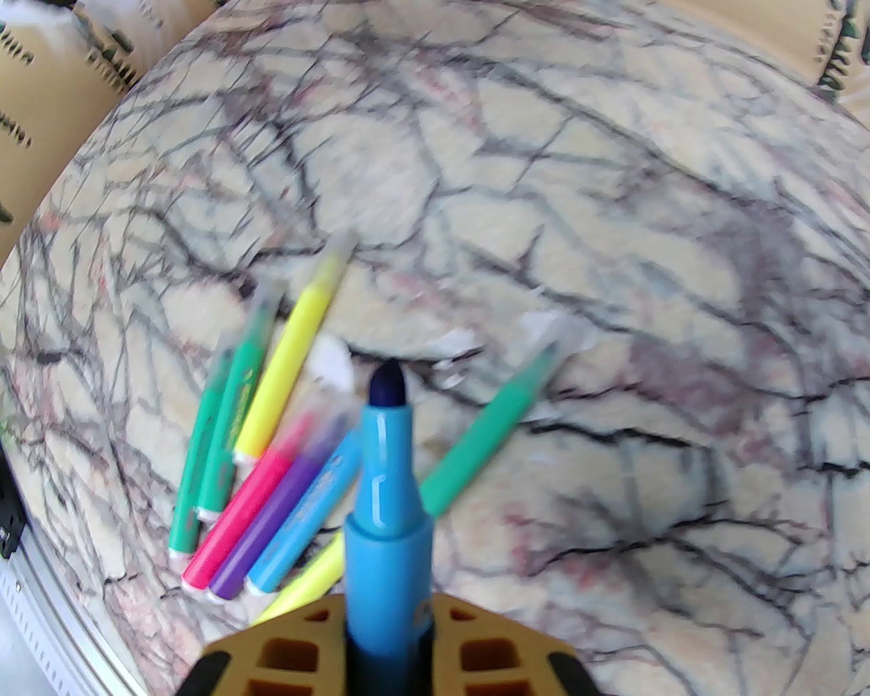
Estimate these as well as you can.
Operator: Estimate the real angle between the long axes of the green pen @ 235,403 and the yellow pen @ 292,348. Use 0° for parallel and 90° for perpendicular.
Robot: 8°.
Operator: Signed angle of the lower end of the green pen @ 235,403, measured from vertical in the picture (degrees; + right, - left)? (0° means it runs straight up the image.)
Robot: -16
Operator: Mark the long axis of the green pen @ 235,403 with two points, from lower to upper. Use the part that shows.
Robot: 205,522 and 273,284
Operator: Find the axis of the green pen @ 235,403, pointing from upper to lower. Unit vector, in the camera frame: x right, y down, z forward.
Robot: (-0.20, 0.93, -0.32)
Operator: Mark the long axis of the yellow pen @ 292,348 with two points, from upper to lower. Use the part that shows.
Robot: 346,230 and 244,467
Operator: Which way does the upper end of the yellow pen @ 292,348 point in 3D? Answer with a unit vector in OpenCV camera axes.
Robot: (0.33, -0.90, 0.28)
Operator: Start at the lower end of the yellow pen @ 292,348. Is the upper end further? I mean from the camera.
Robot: Yes.
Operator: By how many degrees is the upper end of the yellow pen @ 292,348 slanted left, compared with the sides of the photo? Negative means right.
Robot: -23
